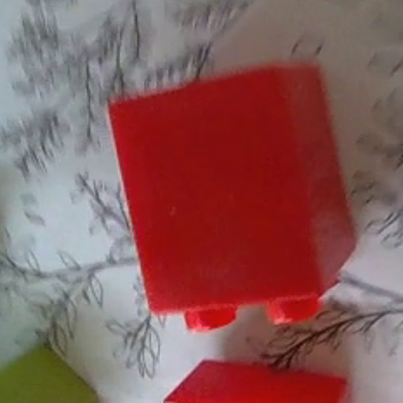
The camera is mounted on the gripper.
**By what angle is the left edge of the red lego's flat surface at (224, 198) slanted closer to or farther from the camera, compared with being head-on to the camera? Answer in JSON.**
{"direction": "farther", "degrees": 20}

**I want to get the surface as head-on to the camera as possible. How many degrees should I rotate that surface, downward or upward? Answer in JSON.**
{"turn": "up", "degrees": 12}

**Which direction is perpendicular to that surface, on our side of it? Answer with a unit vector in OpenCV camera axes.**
[-0.37, 0.19, -0.91]

